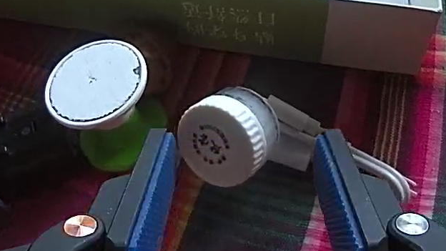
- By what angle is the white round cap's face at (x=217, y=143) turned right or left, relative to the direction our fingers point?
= left by 28 deg
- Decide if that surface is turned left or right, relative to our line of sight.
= left
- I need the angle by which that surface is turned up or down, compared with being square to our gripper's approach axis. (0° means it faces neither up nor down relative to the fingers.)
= up by 4 deg
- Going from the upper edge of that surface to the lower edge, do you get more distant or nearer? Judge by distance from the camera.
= more distant
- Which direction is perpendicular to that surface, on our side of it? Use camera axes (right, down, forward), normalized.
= (-0.50, 0.34, -0.80)
